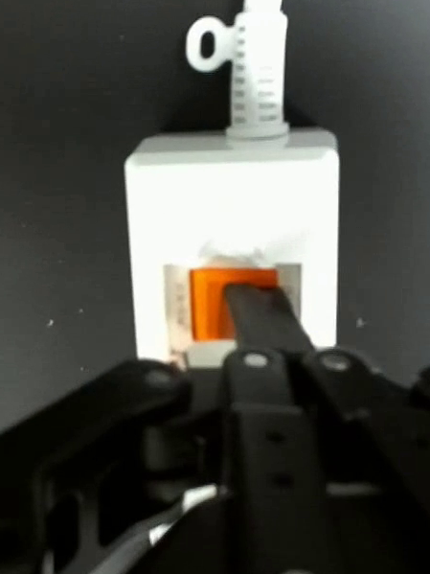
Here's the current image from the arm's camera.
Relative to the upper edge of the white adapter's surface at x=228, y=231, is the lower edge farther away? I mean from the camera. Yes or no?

yes

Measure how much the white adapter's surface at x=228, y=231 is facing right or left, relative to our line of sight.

right by 2 degrees

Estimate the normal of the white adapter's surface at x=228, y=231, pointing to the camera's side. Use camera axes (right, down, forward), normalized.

x=0.02, y=0.33, z=-0.94

